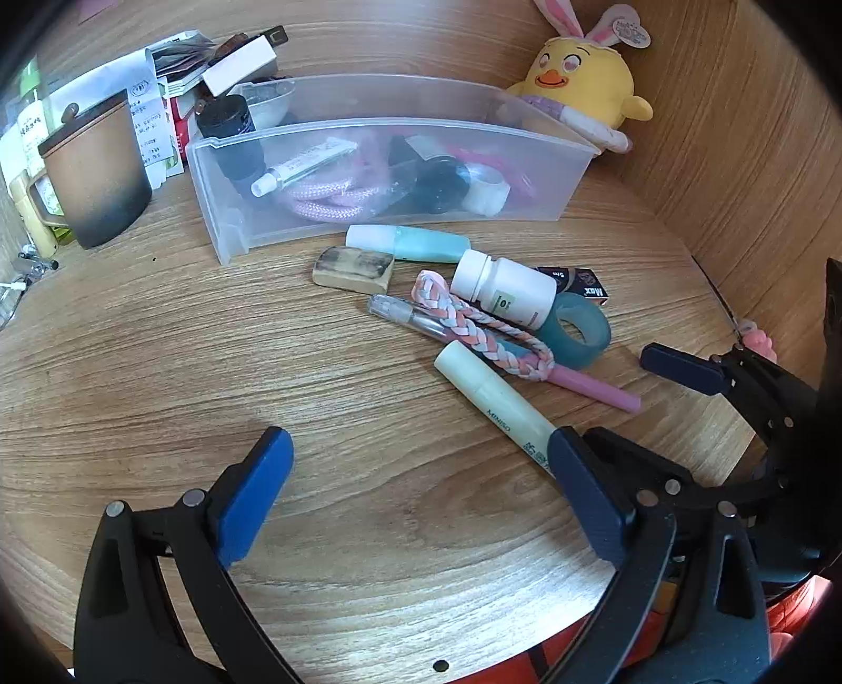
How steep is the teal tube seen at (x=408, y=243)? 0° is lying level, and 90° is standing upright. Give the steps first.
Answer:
Ends: right (x=469, y=254); left (x=346, y=234)
Axis, left to right (right, down, forward): (0.98, 0.13, 0.15)
Up: (0.14, -0.55, -0.82)
Result: 3°
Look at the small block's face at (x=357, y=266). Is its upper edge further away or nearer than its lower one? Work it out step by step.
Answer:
Normal (right, down, forward): (0.13, -0.53, -0.84)
Result: Further away
